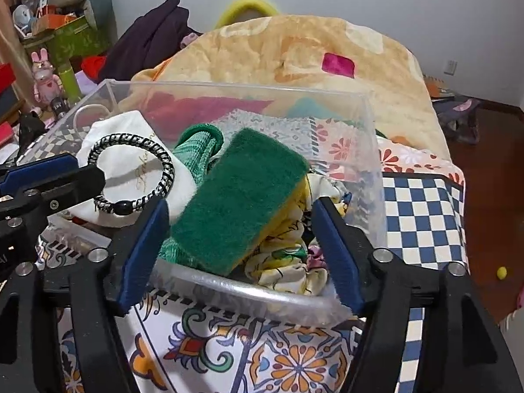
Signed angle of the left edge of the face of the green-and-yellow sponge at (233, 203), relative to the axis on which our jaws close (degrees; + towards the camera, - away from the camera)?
-6
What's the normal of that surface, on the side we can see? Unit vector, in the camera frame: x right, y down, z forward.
(-0.02, -0.09, -1.00)
